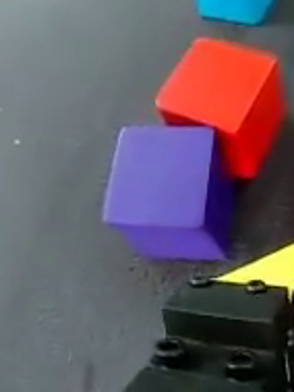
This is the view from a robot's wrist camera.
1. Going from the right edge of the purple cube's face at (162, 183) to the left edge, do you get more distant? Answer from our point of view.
Yes.
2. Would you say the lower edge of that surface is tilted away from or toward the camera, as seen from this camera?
Toward the camera.
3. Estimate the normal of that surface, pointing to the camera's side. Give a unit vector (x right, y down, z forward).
[-0.35, -0.40, -0.85]
